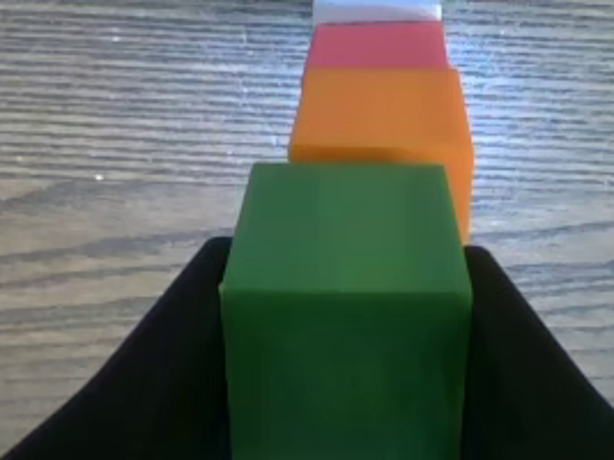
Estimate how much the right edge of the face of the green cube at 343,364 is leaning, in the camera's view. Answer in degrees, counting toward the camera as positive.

1

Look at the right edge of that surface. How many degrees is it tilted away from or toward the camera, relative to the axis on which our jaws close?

0°

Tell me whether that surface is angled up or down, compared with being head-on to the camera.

down

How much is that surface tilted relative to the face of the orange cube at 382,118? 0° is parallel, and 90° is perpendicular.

74°

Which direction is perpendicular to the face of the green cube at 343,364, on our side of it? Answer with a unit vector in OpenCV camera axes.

[-0.06, 0.44, -0.90]

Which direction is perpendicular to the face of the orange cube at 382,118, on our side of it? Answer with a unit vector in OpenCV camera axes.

[-0.05, -0.75, -0.66]

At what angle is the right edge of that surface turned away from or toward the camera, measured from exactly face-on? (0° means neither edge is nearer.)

0°

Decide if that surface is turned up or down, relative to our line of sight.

up

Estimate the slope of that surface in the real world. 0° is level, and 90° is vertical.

85°

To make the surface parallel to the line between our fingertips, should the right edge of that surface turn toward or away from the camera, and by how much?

turn it away from the camera by 2°

